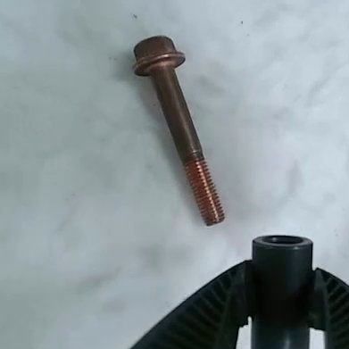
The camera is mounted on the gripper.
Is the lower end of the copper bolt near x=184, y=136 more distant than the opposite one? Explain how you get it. Ends: lower x=216, y=223; upper x=148, y=38
Axis, upper to lower (right, down, forward): (0.32, 0.94, -0.10)
Result: No
